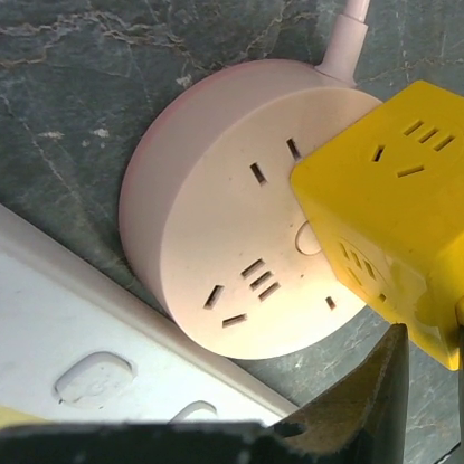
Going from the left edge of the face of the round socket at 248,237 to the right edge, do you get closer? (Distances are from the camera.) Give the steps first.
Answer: Normal (right, down, forward): [0.46, 0.43, -0.77]
Result: no
